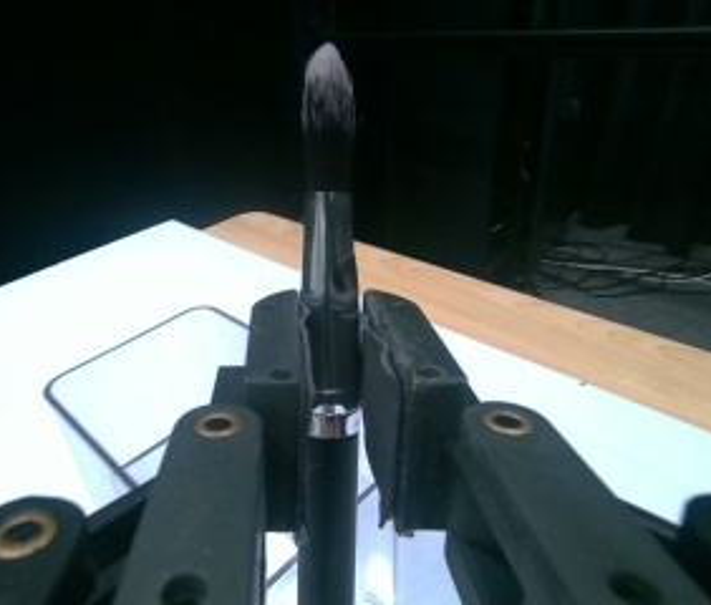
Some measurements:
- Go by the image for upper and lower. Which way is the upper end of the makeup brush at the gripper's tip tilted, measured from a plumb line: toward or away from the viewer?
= Away.
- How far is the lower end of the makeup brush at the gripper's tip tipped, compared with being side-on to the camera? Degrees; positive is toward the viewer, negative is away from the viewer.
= -9
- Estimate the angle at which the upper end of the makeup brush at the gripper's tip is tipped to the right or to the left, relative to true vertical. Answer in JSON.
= {"direction": "right", "degrees": 1}
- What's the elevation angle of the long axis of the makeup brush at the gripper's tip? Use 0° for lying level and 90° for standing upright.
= 66 degrees.
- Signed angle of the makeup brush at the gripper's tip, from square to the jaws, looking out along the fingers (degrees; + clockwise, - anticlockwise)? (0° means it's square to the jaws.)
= -1
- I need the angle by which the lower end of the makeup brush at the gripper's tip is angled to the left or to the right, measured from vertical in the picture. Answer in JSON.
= {"direction": "none", "degrees": 0}
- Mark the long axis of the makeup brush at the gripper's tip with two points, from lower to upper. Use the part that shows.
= (332, 604) and (331, 43)
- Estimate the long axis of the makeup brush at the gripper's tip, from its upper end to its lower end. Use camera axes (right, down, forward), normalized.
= (0.00, 1.00, 0.10)
